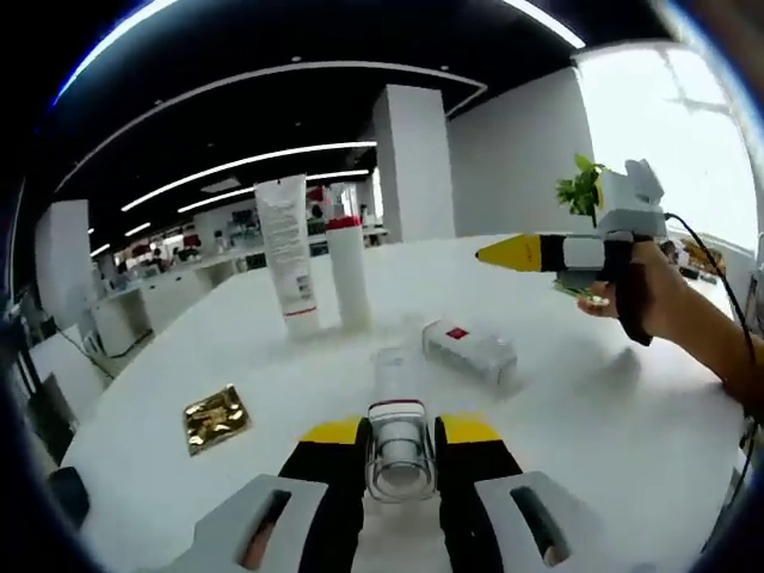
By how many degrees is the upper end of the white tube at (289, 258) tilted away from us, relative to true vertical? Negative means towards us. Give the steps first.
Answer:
Ends: upper (278, 178); lower (306, 337)
Axis, lower to upper (right, down, forward): (-0.14, -0.97, -0.21)
Up: (-0.10, -0.95, -0.29)
Result: 5
